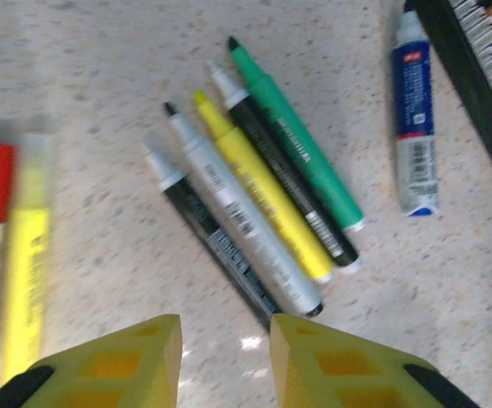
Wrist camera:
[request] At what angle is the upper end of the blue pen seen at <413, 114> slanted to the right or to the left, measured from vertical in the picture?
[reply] 2° to the left
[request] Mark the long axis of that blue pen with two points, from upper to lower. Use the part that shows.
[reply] <410, 0> and <417, 216>
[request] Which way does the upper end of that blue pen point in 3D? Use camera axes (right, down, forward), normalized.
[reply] x=-0.08, y=-0.99, z=-0.09
